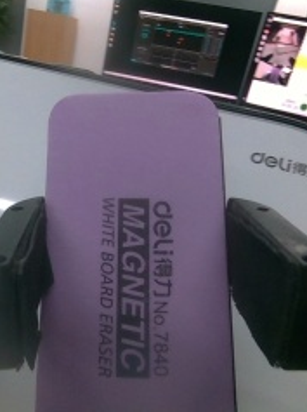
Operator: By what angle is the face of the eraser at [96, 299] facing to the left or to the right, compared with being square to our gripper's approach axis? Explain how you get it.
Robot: Normal (right, down, forward): x=0.22, y=-0.11, z=-0.97
Fingers: x=-0.13, y=-0.30, z=0.94
Result: 5 degrees to the right
